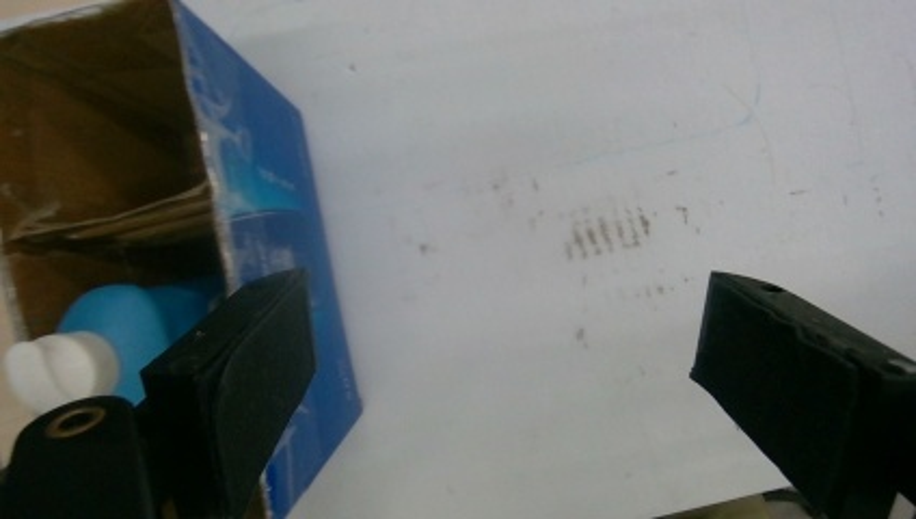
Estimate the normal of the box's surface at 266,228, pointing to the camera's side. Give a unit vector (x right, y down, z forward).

(0.98, -0.19, 0.01)

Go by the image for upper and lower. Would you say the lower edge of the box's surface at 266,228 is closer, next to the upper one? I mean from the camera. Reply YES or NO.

YES

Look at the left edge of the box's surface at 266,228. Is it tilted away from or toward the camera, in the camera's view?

toward

